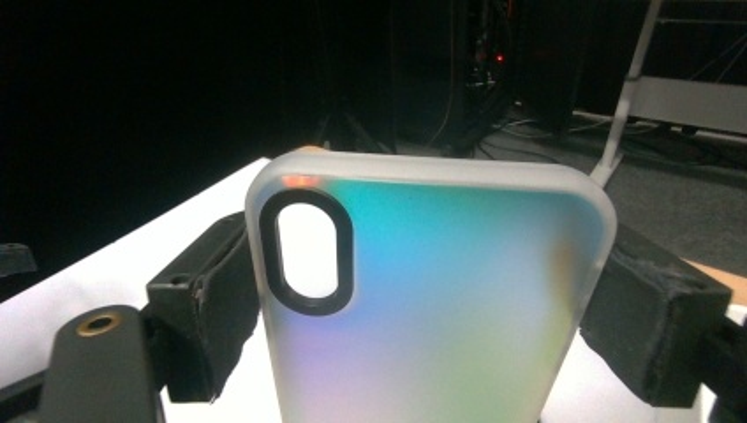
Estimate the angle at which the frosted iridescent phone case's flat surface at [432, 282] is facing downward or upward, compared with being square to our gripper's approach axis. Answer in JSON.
{"direction": "down", "degrees": 8}
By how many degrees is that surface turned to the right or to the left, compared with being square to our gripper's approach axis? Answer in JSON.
{"direction": "left", "degrees": 3}
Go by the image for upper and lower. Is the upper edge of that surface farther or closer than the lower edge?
closer
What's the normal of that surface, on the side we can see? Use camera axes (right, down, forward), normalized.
[-0.04, 0.44, -0.90]
